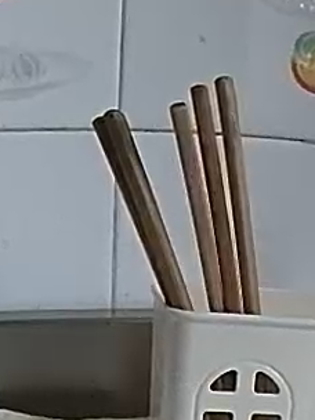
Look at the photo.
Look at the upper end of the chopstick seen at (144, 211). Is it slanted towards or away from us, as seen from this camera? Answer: Towards
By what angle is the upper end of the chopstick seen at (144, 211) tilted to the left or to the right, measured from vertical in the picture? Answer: Left by 21°
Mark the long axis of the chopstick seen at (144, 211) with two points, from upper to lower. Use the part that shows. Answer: (105, 111) and (183, 313)
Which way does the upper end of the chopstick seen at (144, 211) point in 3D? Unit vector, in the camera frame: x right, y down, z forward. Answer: x=-0.33, y=-0.91, z=-0.26
